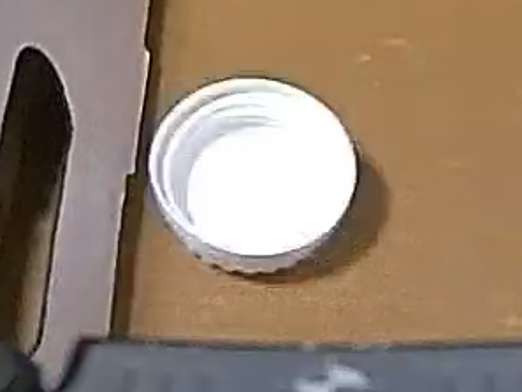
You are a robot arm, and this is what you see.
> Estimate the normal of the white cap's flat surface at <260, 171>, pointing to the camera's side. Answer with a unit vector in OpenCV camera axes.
[0.07, -0.48, -0.88]
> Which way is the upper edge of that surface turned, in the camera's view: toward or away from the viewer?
Away
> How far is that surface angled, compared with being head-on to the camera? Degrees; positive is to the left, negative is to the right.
-5
